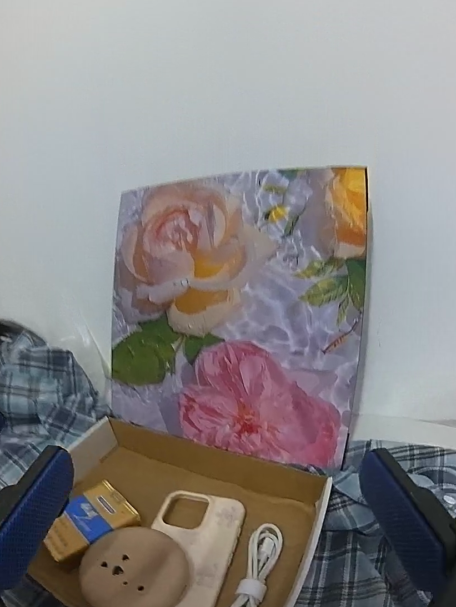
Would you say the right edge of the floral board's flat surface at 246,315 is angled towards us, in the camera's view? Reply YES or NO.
YES
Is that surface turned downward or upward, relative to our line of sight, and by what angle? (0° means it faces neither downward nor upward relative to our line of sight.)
0°
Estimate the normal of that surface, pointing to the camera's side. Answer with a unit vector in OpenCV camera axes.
(-0.43, -0.02, -0.90)
